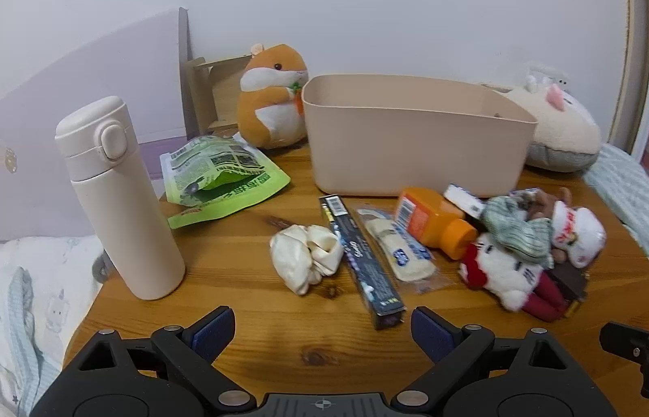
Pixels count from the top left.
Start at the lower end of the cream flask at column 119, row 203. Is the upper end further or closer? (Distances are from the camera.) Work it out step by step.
Ends: upper column 85, row 105; lower column 166, row 296
Axis, lower to upper (right, down, forward): [0.02, -0.80, -0.60]
Result: closer

